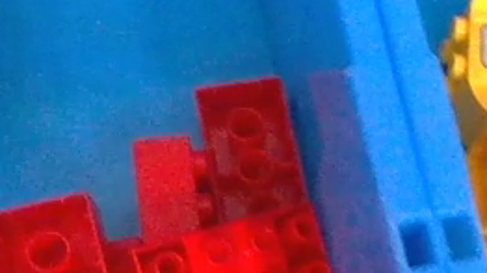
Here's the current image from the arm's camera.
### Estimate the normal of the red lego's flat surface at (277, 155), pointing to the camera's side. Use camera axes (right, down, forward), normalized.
(-0.13, -0.40, -0.91)

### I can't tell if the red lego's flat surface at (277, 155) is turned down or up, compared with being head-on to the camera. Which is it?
Up

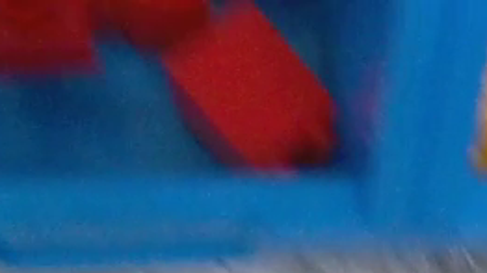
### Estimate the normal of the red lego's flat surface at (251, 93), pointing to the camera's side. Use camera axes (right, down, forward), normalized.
(-0.01, -0.33, -0.94)

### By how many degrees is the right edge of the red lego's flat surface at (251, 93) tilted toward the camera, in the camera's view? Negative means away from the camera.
0

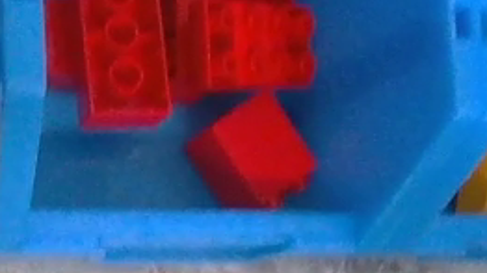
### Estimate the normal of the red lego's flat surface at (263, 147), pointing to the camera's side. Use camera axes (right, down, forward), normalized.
(0.40, -0.27, -0.88)

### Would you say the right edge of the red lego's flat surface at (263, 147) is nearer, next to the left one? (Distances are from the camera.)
No

